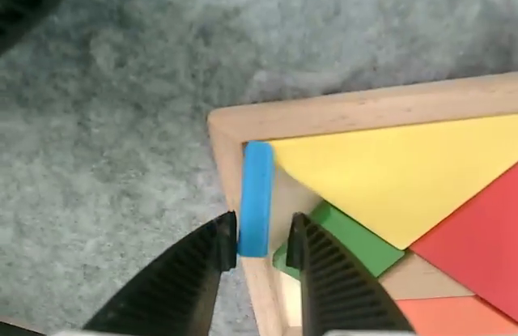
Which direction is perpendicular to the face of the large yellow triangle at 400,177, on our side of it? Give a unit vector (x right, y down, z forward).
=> x=-0.05, y=0.48, z=-0.87
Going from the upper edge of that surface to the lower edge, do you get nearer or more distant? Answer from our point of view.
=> more distant
